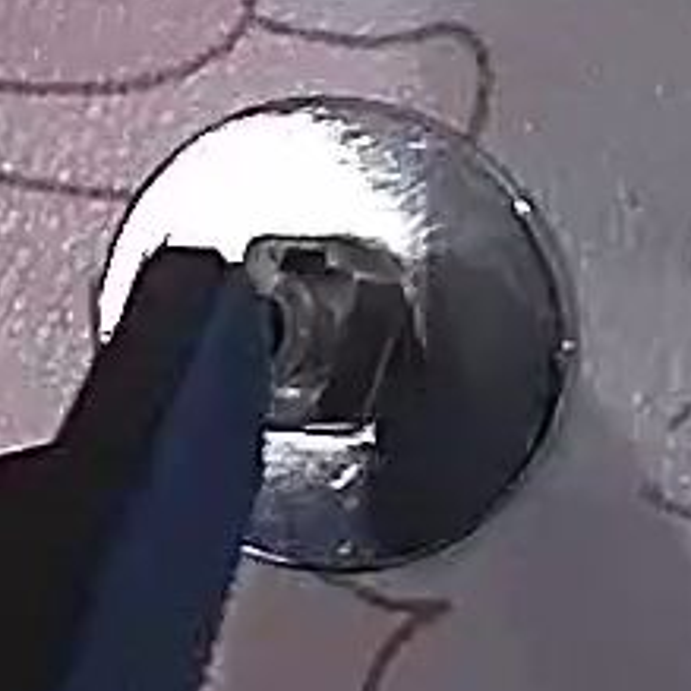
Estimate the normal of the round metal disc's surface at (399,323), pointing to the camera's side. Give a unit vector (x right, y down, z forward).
(-0.20, 0.02, -0.98)

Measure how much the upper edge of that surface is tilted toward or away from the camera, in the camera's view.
1° toward the camera

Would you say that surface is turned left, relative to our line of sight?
yes

